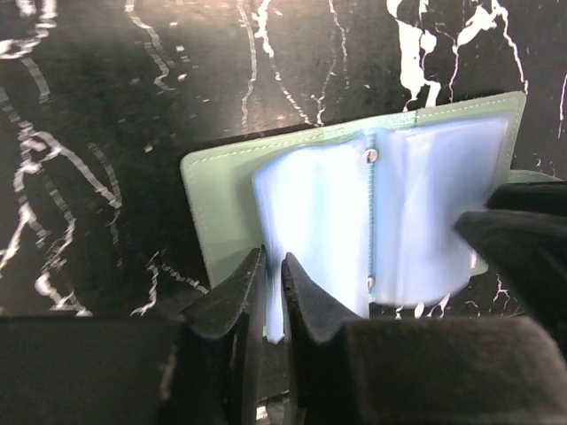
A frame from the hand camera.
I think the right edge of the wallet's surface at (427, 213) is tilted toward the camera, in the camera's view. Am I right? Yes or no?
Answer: no
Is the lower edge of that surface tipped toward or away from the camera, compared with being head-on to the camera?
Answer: away
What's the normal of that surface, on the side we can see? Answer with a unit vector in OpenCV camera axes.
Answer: (0.28, 0.38, -0.88)
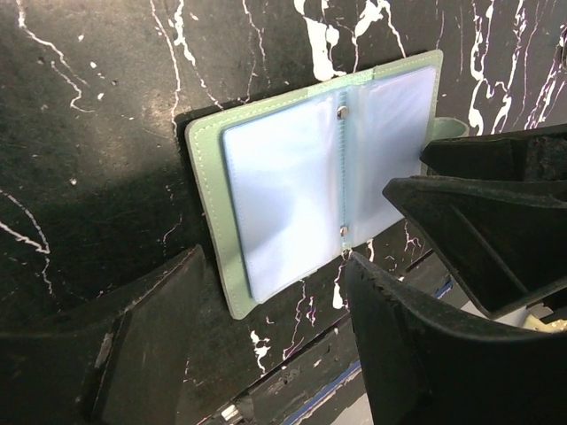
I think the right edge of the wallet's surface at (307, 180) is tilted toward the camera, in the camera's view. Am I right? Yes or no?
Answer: no
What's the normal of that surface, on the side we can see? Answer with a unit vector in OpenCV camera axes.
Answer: (0.59, 0.37, -0.72)
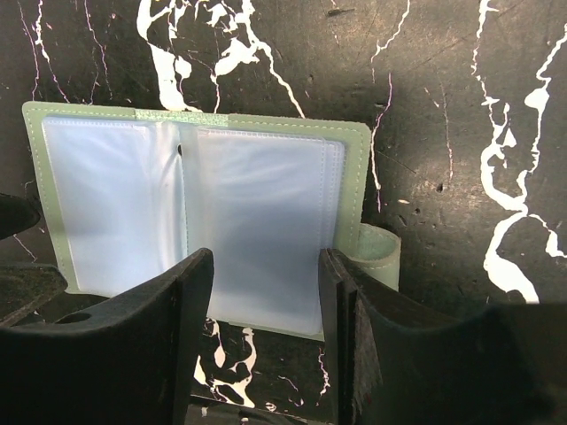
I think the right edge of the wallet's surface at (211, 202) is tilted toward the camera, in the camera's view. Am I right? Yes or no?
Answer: yes
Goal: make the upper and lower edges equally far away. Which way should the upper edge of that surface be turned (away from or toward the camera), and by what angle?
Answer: turn it away from the camera by 19 deg
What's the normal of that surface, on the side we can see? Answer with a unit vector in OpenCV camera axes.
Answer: (-0.22, 0.33, -0.92)
